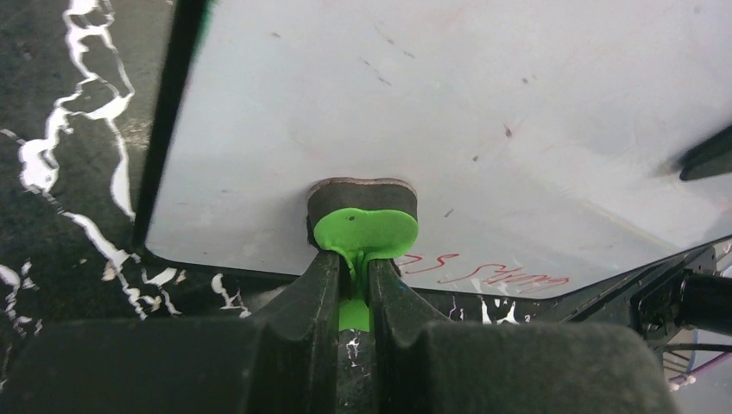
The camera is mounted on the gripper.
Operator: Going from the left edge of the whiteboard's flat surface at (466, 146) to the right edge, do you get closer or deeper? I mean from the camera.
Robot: deeper
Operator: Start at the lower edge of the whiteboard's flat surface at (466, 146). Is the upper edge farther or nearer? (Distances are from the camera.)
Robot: nearer
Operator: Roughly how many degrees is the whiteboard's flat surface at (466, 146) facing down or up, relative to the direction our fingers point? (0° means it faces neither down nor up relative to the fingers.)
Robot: down by 8 degrees
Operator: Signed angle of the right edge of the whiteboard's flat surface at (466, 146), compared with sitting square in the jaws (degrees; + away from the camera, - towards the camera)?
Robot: 6
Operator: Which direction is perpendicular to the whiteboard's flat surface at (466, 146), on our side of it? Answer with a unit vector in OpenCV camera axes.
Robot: x=0.12, y=0.84, z=-0.53
